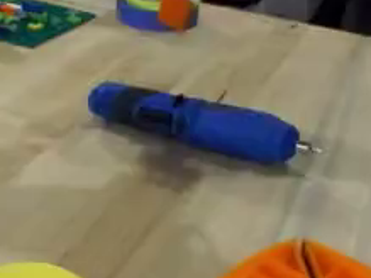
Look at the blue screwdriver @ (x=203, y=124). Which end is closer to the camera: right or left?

The right end

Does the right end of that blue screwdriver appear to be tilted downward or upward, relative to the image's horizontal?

Down

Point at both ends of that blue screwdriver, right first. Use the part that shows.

(x=318, y=153) and (x=89, y=95)

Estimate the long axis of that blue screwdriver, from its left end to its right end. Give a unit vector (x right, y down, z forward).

(0.93, 0.24, -0.29)

